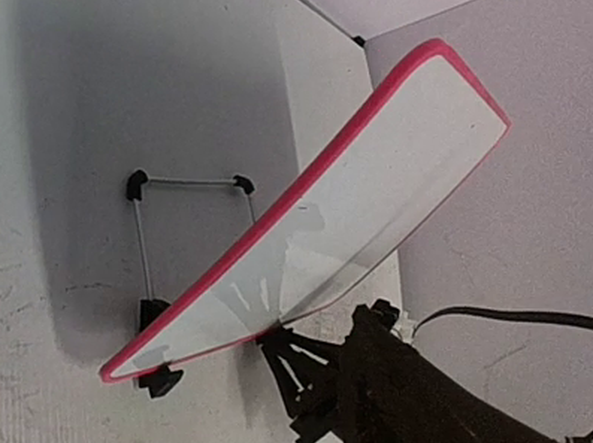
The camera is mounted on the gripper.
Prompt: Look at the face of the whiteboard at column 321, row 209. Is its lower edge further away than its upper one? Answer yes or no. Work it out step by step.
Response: Normal (right, down, forward): x=0.58, y=0.76, z=-0.30
Result: yes

